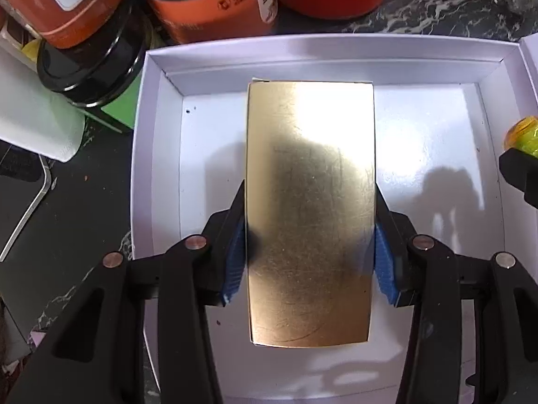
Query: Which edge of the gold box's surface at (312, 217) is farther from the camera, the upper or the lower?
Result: the lower edge
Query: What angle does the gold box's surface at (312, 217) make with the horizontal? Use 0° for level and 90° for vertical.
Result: 9°
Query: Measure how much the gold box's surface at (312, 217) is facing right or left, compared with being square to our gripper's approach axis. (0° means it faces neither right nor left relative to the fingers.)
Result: right by 2°
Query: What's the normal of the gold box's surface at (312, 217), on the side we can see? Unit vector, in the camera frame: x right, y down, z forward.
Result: (-0.09, 0.12, -0.99)
